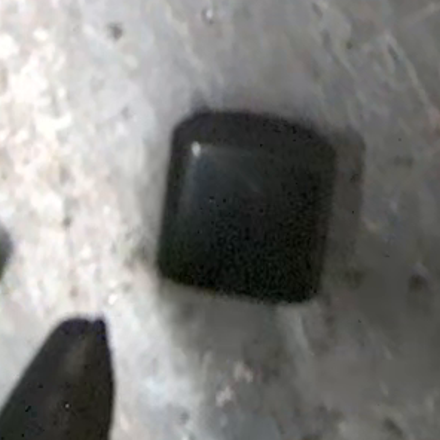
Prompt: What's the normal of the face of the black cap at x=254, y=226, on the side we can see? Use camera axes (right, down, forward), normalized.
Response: x=-0.15, y=0.44, z=-0.88

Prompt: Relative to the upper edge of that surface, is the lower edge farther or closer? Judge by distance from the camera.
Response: Farther

